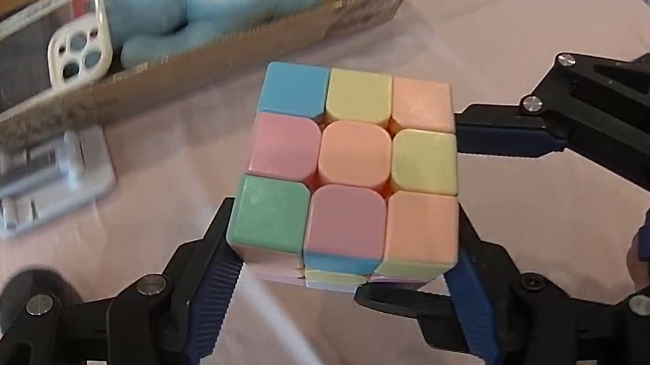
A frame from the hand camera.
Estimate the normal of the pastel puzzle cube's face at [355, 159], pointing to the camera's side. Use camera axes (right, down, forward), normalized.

x=-0.01, y=-0.36, z=-0.93

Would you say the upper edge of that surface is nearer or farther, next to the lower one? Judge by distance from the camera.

Farther.

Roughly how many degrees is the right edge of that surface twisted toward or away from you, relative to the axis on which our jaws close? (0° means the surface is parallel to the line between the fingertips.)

0 deg.

